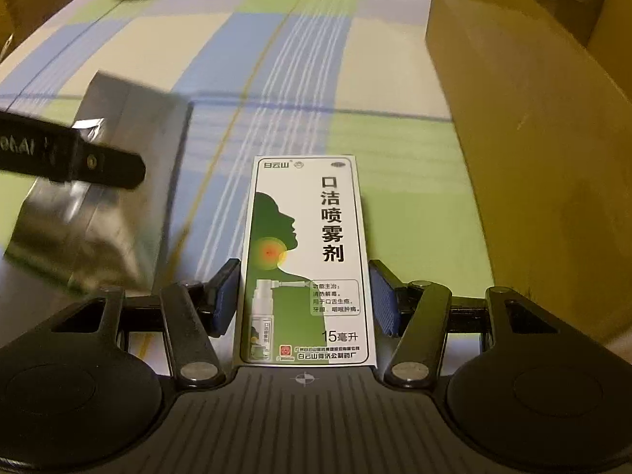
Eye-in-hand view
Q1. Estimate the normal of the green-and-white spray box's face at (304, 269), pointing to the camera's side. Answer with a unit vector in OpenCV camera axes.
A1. (0.03, -0.58, -0.82)

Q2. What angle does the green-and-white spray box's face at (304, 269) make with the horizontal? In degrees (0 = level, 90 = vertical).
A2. 5°

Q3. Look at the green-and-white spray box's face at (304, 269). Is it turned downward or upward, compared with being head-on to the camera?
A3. upward

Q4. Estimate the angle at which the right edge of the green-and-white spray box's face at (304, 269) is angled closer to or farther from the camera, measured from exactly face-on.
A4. 0°

